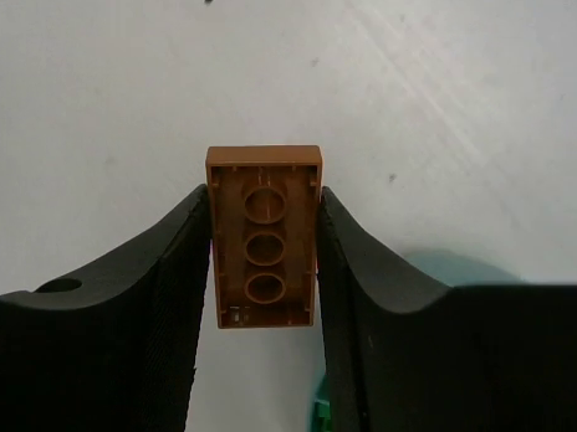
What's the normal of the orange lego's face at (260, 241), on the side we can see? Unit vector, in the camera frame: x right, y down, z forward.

[0.06, 0.58, -0.81]

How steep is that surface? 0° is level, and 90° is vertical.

29°

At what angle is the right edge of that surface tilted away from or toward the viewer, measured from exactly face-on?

away from the viewer by 1°

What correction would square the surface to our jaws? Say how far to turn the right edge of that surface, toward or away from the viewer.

turn it toward the viewer by 3°

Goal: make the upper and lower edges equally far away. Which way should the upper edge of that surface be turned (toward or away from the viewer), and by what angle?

turn it away from the viewer by 38°

